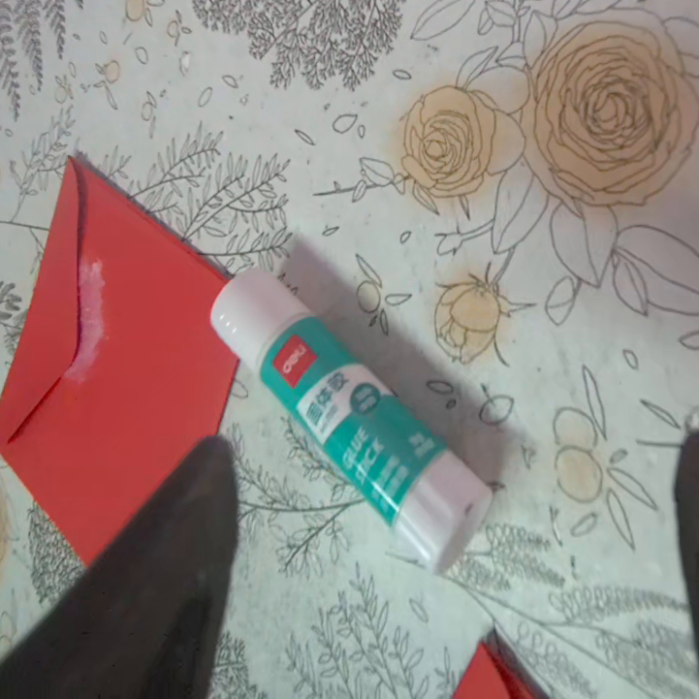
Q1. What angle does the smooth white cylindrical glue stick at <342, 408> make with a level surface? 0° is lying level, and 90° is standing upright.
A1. 2 degrees

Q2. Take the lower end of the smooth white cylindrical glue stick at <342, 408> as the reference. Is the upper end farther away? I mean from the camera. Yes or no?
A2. Yes

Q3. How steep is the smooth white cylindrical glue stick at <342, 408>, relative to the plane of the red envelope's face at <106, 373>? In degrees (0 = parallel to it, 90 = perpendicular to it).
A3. 4 degrees

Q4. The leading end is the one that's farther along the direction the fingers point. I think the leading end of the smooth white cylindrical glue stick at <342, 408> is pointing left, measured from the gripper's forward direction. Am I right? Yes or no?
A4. Yes

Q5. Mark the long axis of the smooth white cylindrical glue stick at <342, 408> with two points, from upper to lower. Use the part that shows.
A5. <224, 286> and <468, 540>

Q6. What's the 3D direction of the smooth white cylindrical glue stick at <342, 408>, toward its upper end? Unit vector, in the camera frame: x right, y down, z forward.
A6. x=-0.67, y=-0.58, z=0.47

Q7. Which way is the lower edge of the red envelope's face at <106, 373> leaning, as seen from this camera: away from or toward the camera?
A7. Away

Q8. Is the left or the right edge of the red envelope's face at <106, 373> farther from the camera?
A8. Left

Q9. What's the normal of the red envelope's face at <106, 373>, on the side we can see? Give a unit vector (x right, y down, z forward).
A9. x=-0.61, y=0.19, z=-0.77

